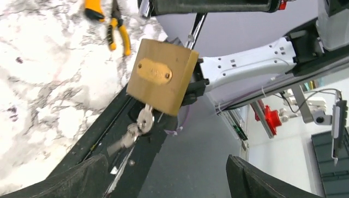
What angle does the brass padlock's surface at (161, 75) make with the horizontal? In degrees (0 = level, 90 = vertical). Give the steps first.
Normal (right, down, forward): (-0.46, -0.12, -0.88)
Up: (0.77, -0.35, -0.53)
Result: 82°

